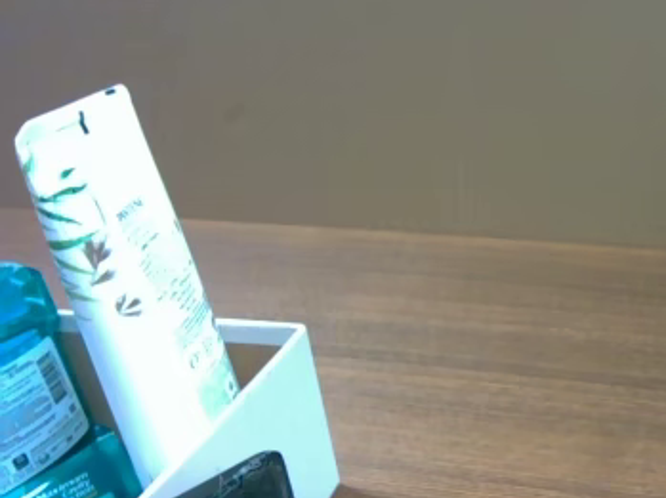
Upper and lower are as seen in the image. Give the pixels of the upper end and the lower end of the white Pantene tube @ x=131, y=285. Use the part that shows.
x=66, y=89 and x=191, y=466

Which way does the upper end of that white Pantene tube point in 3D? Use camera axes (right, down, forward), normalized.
x=-0.17, y=-0.94, z=-0.29

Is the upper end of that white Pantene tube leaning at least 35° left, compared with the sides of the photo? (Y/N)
N

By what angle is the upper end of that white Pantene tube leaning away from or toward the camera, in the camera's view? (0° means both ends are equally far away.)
18° toward the camera

